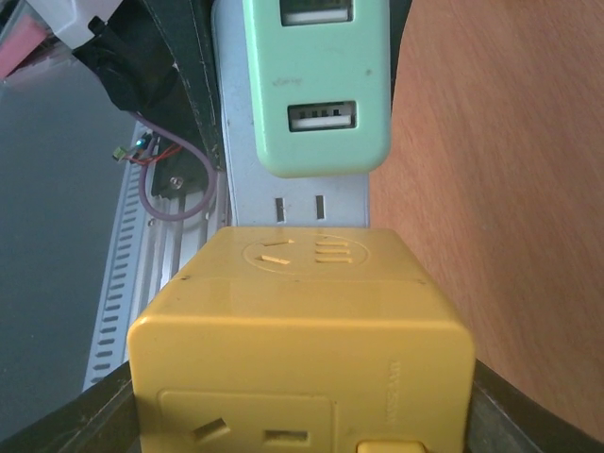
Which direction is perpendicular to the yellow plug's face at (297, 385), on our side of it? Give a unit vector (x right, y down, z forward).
[-0.02, 0.25, -0.97]
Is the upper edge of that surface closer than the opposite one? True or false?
True.
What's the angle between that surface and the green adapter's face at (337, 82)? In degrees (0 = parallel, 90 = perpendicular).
2 degrees.
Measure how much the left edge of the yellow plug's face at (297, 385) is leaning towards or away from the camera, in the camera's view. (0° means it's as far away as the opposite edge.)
3 degrees away.
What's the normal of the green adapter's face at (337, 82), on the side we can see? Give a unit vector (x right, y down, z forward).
[-0.04, 0.27, -0.96]
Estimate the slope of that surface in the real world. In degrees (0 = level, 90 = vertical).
45 degrees.
